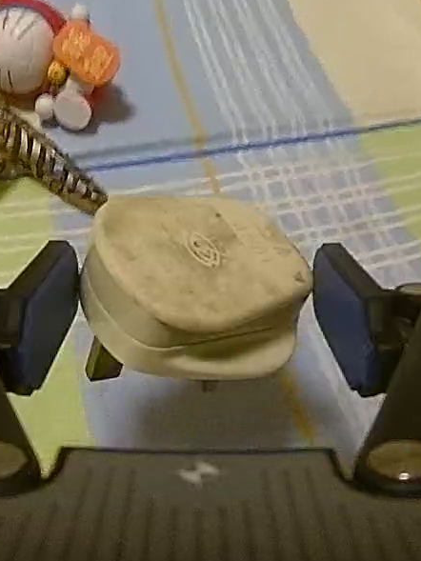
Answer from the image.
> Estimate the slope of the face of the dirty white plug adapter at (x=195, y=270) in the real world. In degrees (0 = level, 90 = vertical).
10 deg.
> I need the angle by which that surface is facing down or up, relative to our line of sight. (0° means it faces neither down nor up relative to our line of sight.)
Up by 42 deg.
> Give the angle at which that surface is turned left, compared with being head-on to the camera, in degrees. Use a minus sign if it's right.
-14
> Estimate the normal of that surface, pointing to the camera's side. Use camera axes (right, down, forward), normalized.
x=0.20, y=-0.65, z=-0.74
